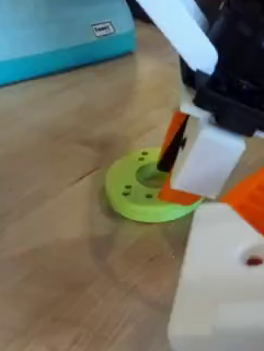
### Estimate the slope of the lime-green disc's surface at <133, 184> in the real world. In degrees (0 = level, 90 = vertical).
2 deg

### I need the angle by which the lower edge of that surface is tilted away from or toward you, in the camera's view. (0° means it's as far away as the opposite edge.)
toward by 47 deg

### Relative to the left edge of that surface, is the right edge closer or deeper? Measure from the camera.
closer

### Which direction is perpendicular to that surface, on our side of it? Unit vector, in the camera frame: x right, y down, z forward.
[-0.10, -0.74, -0.66]

